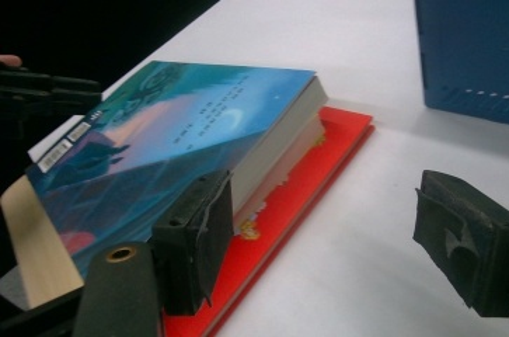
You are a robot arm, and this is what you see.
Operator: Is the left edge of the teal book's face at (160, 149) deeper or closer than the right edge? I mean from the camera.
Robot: Deeper.
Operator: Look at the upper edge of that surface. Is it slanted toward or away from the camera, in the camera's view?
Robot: Away.
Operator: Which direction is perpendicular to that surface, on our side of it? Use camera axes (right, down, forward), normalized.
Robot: [-0.48, -0.59, -0.65]
